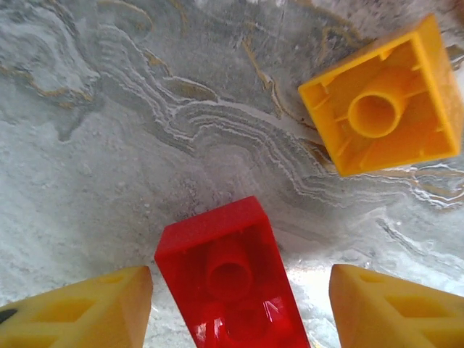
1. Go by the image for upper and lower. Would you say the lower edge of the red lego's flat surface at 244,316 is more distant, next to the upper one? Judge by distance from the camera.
Yep.
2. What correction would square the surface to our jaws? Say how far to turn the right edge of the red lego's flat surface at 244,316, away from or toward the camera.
Turn it 6° toward the camera.
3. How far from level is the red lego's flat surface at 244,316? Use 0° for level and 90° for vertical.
0°.
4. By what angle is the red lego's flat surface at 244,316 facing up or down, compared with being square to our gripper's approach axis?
13° up.
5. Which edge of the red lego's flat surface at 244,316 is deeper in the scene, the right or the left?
The right edge.
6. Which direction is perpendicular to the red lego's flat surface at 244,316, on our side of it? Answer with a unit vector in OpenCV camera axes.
(0.09, 0.21, -0.97)
